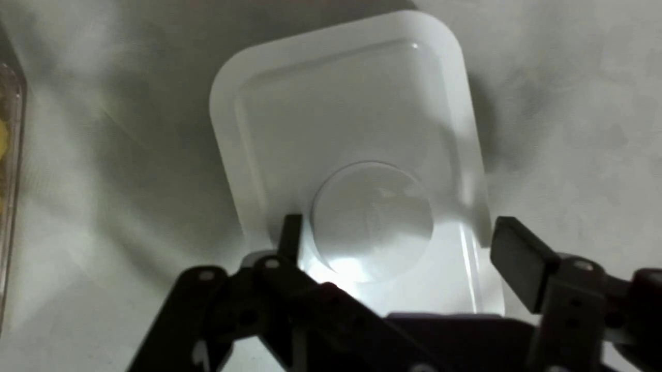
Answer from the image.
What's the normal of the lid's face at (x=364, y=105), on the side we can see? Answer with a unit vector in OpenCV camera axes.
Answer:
(-0.03, 0.27, -0.96)
